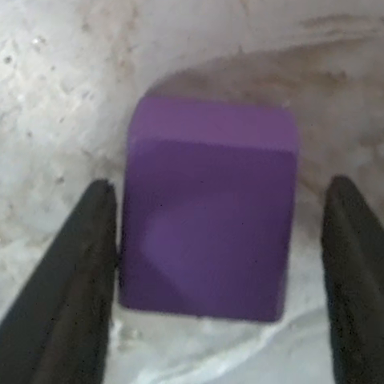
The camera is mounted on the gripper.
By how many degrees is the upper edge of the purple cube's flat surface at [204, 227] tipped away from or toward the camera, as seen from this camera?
toward by 34°
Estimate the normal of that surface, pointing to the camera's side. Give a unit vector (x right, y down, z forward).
(-0.08, 0.51, -0.85)
